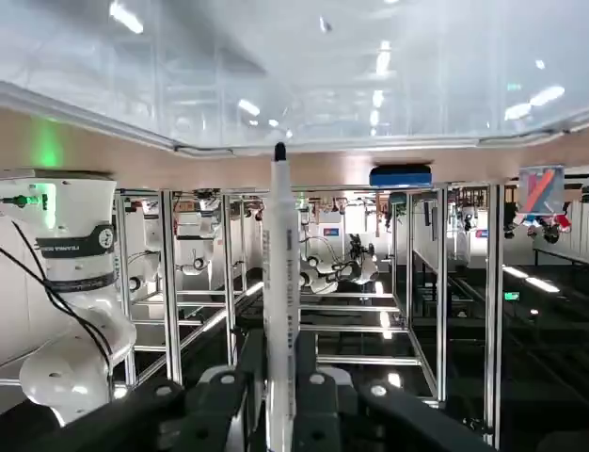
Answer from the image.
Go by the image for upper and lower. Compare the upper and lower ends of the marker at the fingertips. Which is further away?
Lower

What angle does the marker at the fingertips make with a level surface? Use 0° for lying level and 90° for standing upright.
87°

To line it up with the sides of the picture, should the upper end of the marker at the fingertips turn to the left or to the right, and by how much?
Turn it 1° right

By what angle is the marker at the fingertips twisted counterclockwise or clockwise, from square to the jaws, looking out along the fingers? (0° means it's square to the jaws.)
0°

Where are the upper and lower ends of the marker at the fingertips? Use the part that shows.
(279, 142) and (282, 451)

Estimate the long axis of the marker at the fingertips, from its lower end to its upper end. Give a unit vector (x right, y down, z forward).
[-0.01, -1.00, -0.09]

